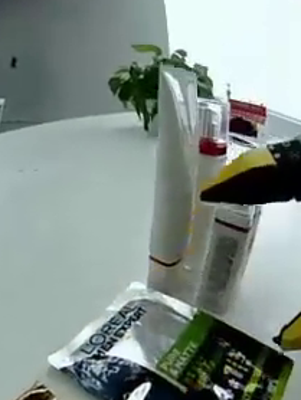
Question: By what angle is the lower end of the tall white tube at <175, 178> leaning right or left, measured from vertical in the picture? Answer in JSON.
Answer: {"direction": "left", "degrees": 4}

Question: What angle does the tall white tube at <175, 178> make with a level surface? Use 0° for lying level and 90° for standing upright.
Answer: 89 deg

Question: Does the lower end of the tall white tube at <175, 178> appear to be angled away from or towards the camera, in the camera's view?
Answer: Away

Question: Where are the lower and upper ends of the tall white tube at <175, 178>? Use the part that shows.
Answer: <161, 291> and <176, 67>

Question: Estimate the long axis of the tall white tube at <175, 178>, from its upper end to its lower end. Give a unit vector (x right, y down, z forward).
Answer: x=-0.08, y=0.93, z=0.36

